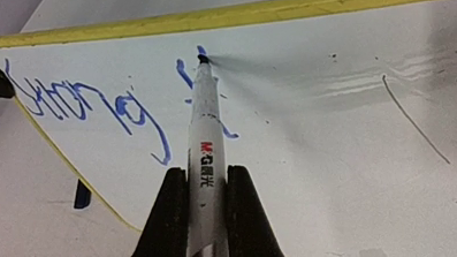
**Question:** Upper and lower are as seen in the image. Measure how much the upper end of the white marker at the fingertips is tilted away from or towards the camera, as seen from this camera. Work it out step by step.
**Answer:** Ends: upper <205, 55>; lower <207, 256>
Axis, lower to upper (right, down, forward): [-0.05, -0.63, 0.78]
Result: 51 degrees away from the camera.

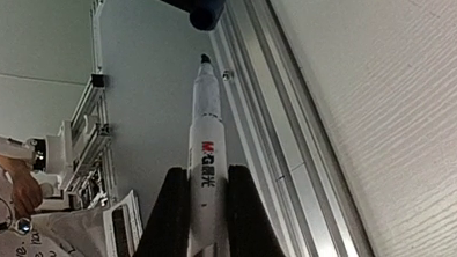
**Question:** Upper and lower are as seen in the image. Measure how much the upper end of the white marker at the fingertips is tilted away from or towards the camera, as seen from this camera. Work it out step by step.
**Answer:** Ends: upper <207, 56>; lower <208, 256>
Axis, lower to upper (right, down, forward): [-0.04, -0.72, 0.70]
Result: 43 degrees away from the camera.

